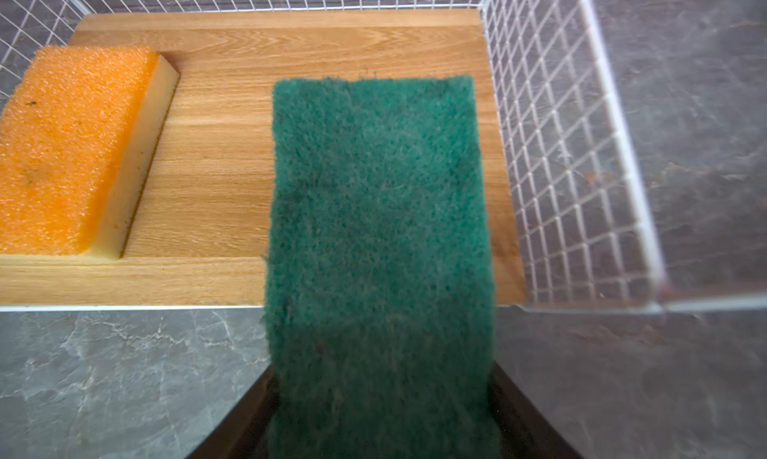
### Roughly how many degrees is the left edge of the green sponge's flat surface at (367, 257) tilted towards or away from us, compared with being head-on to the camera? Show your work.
Normal (right, down, forward): x=0.00, y=-0.16, z=-0.99
Result: Away by 3°

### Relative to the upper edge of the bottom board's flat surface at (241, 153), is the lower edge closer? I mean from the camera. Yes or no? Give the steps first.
Normal (right, down, forward): x=0.00, y=-0.28, z=-0.96
Result: Yes

